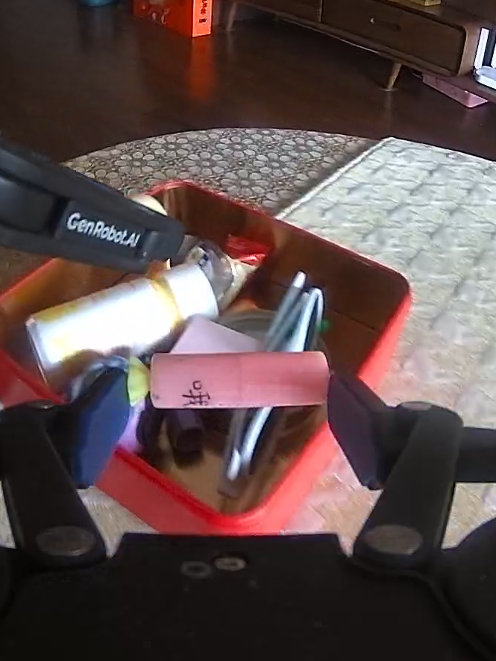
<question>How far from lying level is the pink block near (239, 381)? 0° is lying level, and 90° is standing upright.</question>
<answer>0°</answer>
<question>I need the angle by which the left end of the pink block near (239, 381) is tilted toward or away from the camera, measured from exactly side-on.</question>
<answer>4° toward the camera</answer>
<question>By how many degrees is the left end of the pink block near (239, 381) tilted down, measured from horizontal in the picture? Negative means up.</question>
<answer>2</answer>
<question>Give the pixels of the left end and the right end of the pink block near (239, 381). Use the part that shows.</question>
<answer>(149, 383) and (329, 377)</answer>
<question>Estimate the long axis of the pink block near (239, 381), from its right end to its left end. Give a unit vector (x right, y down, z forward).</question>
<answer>(-1.00, 0.03, -0.08)</answer>
